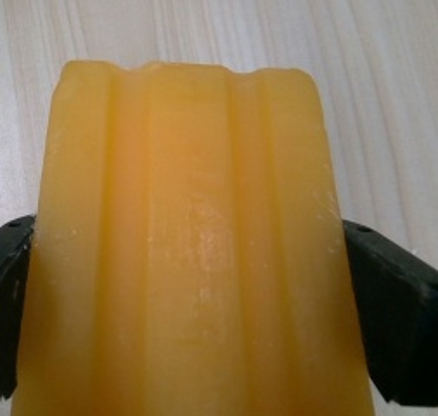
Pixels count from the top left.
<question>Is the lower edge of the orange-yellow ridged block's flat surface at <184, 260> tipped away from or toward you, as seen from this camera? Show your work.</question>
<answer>Normal (right, down, forward): x=0.19, y=-0.28, z=-0.94
Result: toward me</answer>
